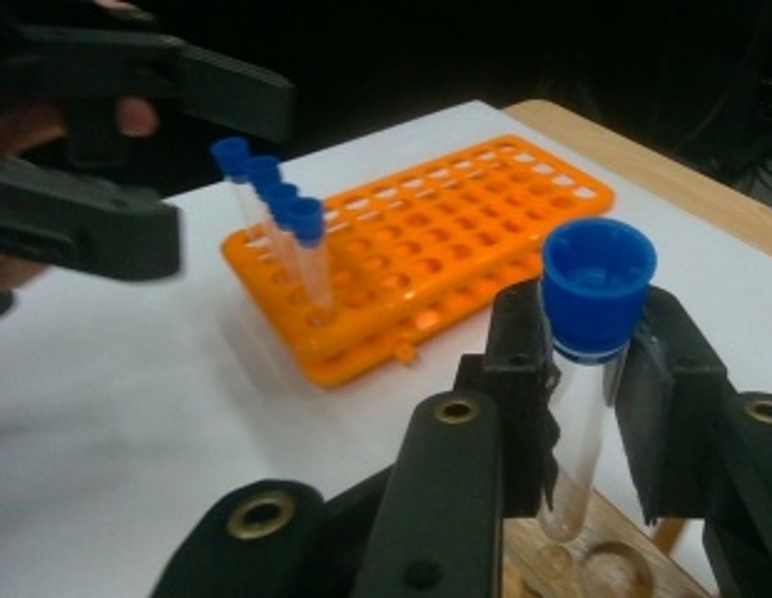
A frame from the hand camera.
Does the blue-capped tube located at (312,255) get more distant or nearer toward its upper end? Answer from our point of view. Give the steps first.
Ends: upper (304,197); lower (320,311)
Axis, lower to upper (right, down, forward): (0.00, -0.65, -0.76)
Result: Nearer.
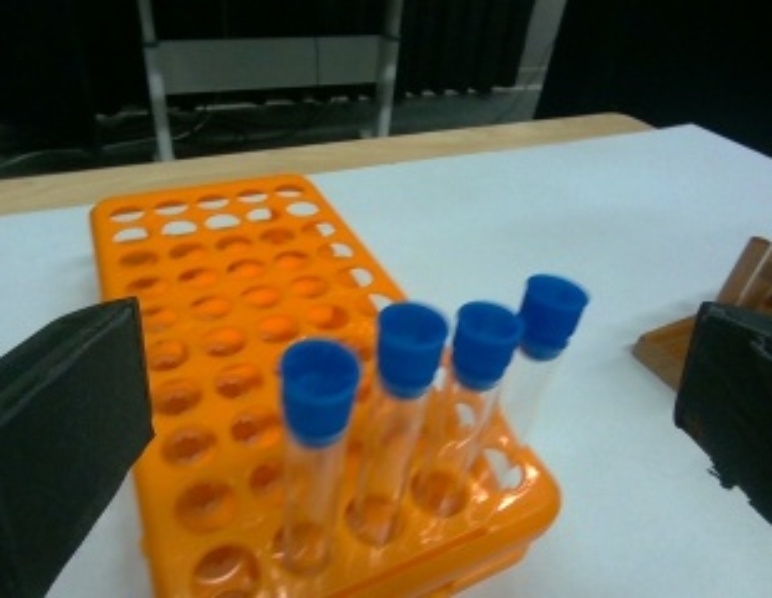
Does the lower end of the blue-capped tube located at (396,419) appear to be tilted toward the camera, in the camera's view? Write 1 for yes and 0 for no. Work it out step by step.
Ends: lower (369,542); upper (421,304)
Axis, upper to lower (right, down, forward): (-0.13, 0.78, 0.61)
Result: 0
